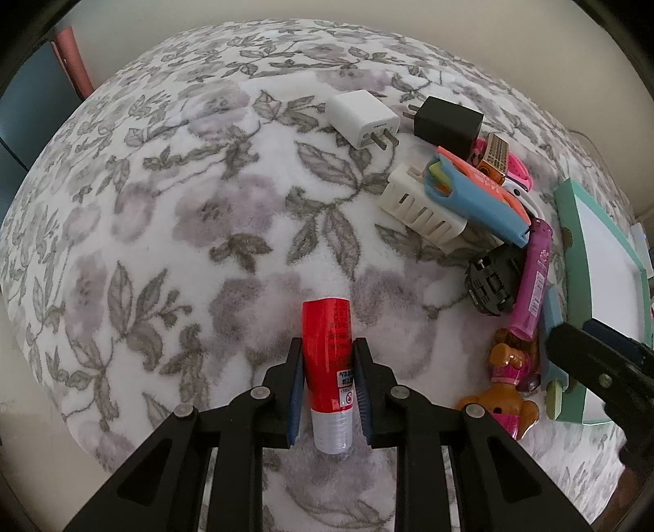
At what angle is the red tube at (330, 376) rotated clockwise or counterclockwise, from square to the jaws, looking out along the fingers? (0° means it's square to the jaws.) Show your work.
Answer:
Ends: upper (327, 297); lower (333, 454)
Axis, lower to upper (right, down, forward): (-0.04, -0.99, 0.16)
Fingers: (-0.02, -0.21, 0.98)
Result: 3° counterclockwise
